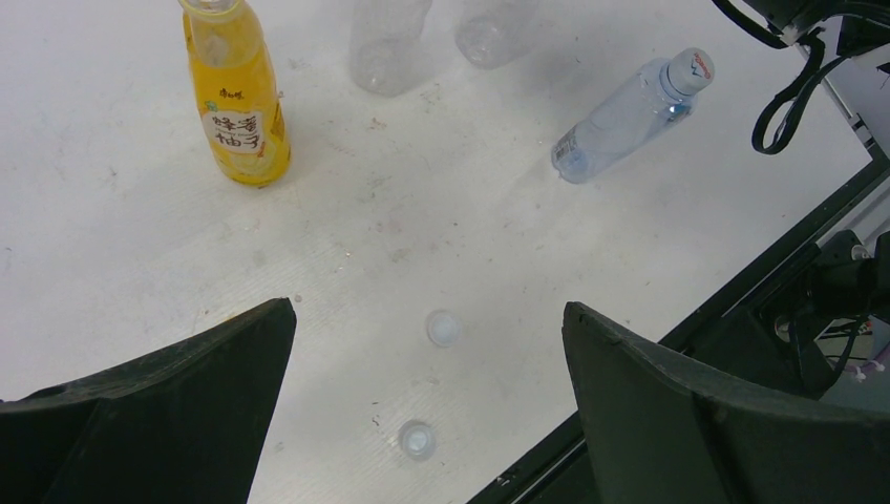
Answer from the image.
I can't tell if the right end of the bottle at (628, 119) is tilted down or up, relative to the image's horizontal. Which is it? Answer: up
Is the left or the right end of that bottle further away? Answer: the left end
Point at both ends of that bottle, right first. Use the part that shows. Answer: (709, 58) and (558, 172)
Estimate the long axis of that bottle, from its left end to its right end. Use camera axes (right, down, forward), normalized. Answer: x=0.29, y=-0.23, z=-0.93
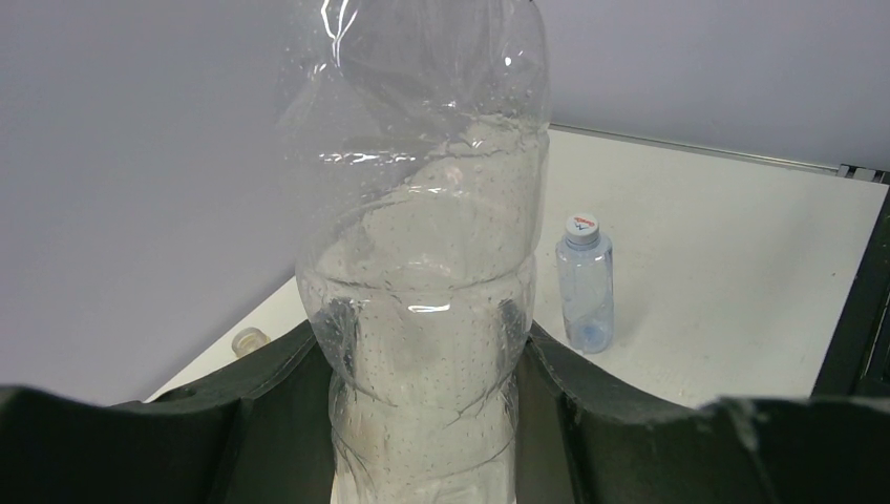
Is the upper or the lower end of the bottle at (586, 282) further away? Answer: the lower end
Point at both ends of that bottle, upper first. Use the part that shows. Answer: (580, 213) and (593, 353)
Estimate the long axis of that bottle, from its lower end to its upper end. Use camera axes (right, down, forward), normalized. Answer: x=-0.26, y=-0.74, z=-0.62
